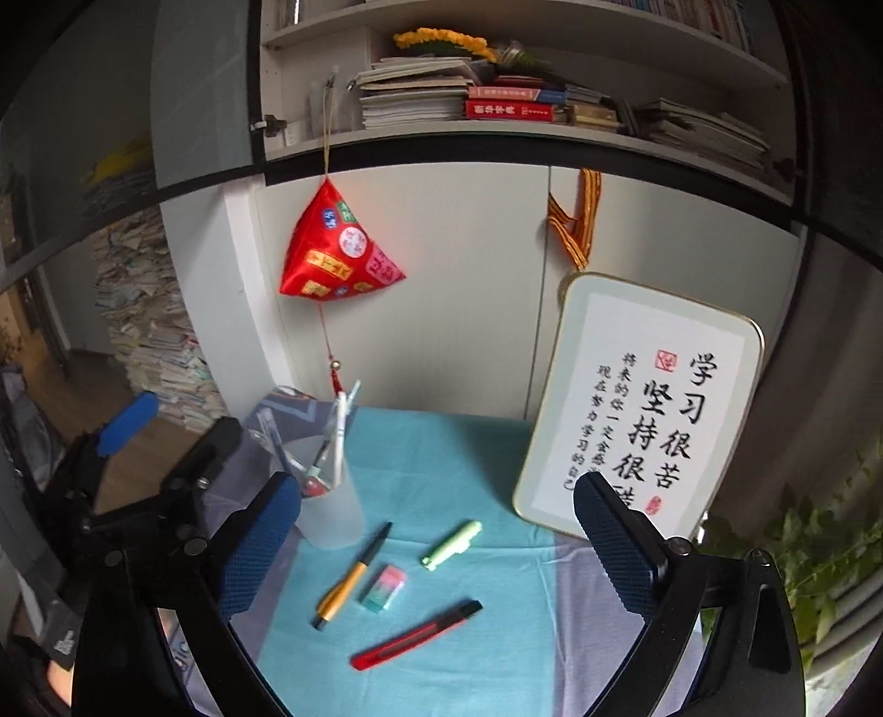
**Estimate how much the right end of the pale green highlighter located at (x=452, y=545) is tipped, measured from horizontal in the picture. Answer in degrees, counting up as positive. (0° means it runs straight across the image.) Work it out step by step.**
Ends: right (x=480, y=522); left (x=424, y=568)
Result: 39

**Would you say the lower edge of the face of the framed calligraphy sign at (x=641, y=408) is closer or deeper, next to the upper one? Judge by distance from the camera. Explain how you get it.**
Normal (right, down, forward): x=-0.45, y=0.09, z=-0.89
Result: deeper

